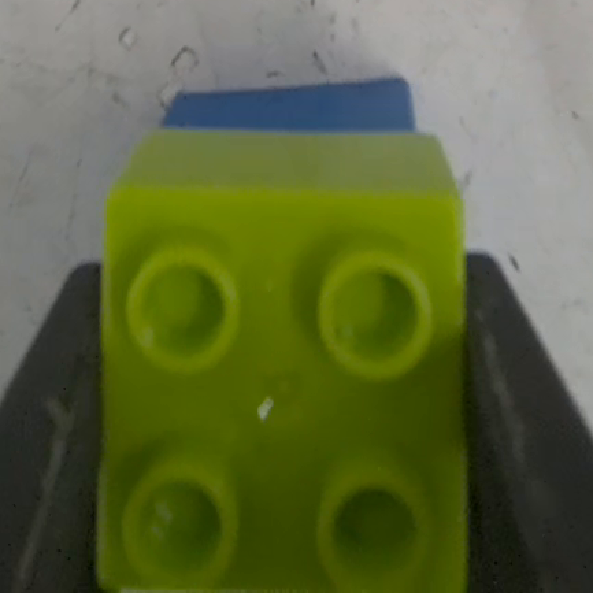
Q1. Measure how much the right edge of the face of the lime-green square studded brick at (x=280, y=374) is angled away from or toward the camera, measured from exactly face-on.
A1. 0 degrees

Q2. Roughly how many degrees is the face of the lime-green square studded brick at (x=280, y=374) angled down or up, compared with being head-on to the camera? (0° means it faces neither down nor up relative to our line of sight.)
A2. down by 24 degrees

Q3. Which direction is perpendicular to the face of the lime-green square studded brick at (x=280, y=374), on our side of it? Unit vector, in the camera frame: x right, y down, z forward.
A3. (0.01, 0.36, -0.93)

